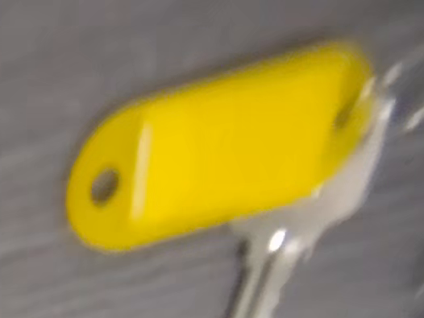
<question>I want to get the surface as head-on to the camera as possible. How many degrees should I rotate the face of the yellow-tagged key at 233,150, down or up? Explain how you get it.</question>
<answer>Normal (right, down, forward): [0.69, 0.08, -0.72]
Result: turn it up by 6°</answer>
